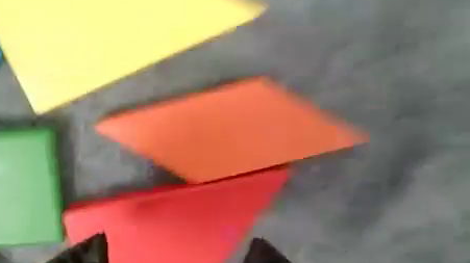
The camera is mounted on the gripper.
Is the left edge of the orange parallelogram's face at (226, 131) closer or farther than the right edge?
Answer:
closer
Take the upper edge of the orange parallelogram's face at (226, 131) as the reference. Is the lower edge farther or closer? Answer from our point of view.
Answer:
farther
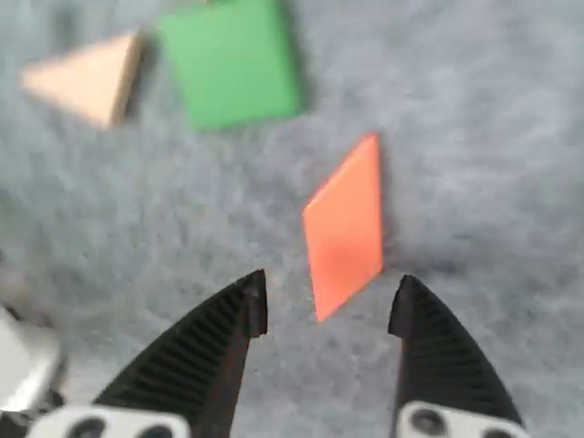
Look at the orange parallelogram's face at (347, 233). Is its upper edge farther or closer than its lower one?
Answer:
closer
